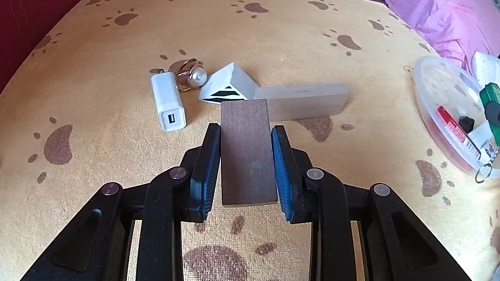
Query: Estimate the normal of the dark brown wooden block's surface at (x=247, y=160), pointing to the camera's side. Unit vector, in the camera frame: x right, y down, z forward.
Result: x=-0.01, y=-0.24, z=-0.97
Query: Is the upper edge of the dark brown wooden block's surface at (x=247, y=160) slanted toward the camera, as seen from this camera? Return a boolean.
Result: false
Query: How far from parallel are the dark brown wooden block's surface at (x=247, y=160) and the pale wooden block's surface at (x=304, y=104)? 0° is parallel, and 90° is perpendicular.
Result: 70 degrees
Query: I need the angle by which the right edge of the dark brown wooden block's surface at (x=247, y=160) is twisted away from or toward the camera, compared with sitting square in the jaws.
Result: toward by 3 degrees
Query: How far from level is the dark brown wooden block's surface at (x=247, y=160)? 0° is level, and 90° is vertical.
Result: 20 degrees
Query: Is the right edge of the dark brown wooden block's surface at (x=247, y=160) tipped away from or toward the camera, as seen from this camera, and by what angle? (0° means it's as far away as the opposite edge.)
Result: toward by 1 degree
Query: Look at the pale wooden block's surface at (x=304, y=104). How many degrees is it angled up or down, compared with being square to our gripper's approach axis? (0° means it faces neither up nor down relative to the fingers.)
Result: down by 23 degrees
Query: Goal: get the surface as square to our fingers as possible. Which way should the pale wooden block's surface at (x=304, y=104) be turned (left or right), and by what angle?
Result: turn it left by 10 degrees
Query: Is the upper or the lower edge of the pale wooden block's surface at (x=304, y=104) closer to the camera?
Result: upper
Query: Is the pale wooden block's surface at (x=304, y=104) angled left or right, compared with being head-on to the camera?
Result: right
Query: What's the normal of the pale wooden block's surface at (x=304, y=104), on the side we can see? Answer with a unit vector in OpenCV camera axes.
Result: x=0.19, y=0.81, z=-0.56
